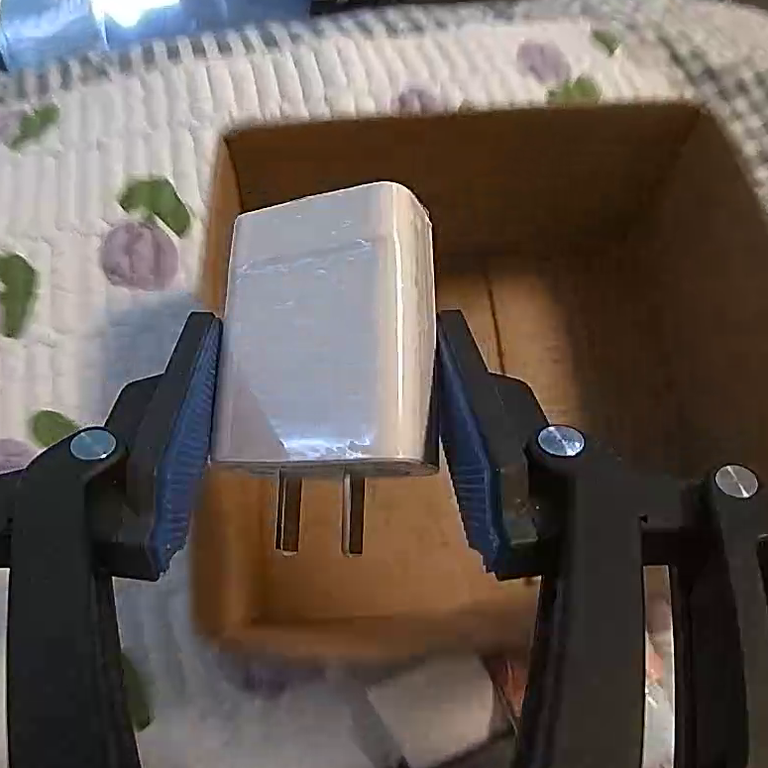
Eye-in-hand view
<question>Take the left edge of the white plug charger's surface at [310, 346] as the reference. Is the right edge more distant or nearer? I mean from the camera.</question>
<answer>nearer</answer>
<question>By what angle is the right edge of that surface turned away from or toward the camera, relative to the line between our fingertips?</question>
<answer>23° toward</answer>
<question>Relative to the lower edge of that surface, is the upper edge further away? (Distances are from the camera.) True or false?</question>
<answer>true</answer>
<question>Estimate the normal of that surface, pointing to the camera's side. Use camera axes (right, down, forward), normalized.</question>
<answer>[-0.29, -0.26, -0.92]</answer>
